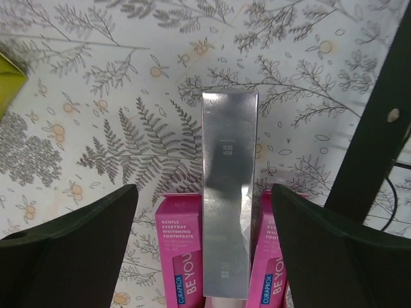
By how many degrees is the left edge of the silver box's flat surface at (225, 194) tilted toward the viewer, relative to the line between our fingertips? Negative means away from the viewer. -6
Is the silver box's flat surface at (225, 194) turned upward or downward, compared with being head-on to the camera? downward
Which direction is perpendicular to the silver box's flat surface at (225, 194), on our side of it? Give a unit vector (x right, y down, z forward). (-0.12, 0.26, -0.96)
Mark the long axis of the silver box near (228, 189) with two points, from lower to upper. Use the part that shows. (223, 297) and (232, 90)
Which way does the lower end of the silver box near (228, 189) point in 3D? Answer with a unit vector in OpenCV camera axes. (-0.01, 0.96, 0.26)
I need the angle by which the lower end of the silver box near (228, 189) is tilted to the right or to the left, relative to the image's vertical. 2° to the left
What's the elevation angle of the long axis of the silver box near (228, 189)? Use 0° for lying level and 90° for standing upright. 0°
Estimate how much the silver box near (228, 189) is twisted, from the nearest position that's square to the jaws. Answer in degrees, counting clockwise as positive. 1
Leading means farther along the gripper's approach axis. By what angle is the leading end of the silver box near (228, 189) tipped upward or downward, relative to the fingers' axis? 56° upward
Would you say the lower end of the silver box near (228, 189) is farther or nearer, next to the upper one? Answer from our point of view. farther
